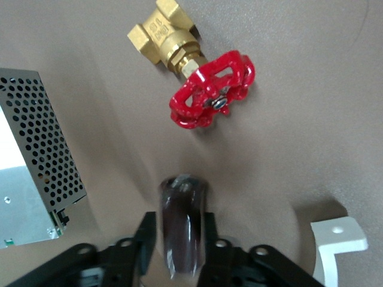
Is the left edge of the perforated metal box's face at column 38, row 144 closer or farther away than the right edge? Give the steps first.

Normal (right, down, forward): [0.93, -0.27, -0.27]
Result: Closer.

